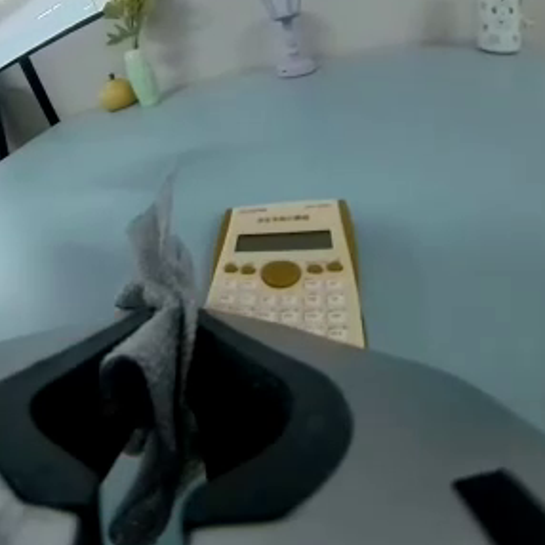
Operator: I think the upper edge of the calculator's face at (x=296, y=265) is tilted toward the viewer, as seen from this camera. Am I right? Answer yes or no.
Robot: No.
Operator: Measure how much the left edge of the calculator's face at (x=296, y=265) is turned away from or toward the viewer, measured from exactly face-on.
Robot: Away by 5°.
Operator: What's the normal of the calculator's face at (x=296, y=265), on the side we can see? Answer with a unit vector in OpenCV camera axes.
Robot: x=-0.11, y=-0.61, z=-0.79
